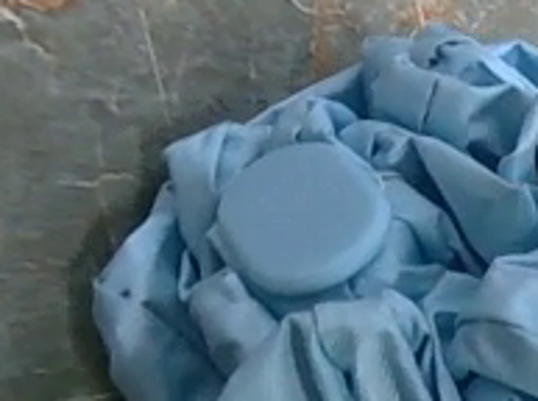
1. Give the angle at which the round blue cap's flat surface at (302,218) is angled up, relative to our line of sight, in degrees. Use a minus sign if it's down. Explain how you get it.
Normal (right, down, forward): [-0.28, -0.52, -0.81]
Result: 32
